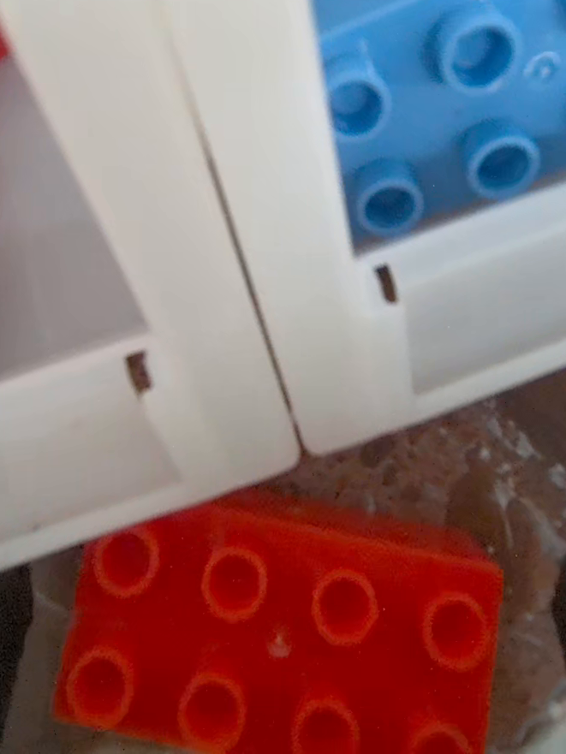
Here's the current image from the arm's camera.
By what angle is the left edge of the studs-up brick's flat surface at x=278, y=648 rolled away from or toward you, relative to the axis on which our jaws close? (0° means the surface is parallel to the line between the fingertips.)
1 deg away from me.
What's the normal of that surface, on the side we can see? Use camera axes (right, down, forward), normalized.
x=-0.01, y=0.01, z=-1.00
